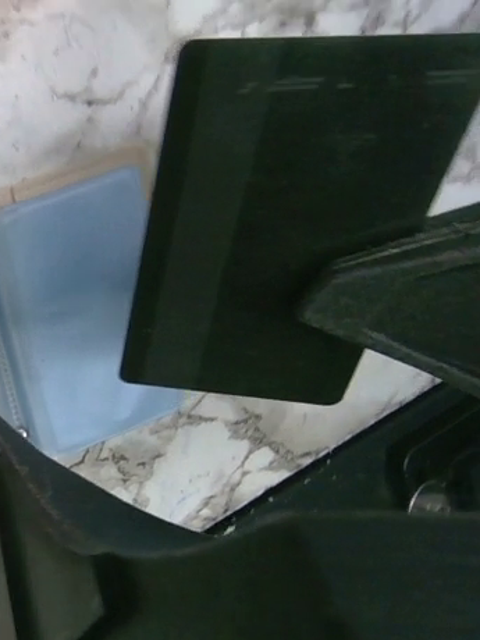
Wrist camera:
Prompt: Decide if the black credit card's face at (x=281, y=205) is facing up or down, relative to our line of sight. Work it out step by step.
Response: Normal (right, down, forward): (0.25, 0.49, -0.83)
Result: down

